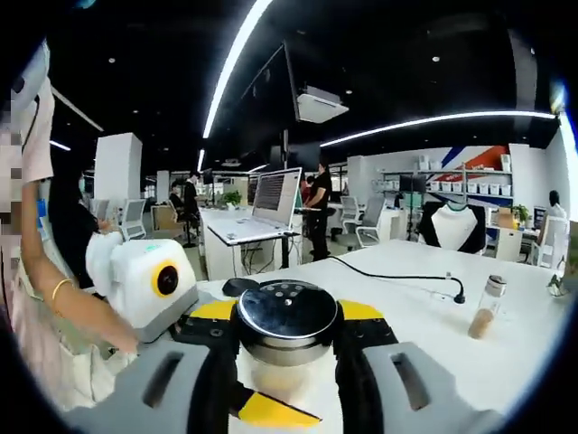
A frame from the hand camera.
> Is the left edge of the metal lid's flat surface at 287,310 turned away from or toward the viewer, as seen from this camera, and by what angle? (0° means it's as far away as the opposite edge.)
toward by 1 degree
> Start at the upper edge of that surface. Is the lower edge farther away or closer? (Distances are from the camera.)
closer
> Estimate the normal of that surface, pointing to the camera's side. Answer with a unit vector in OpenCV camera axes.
x=0.02, y=-0.94, z=-0.34
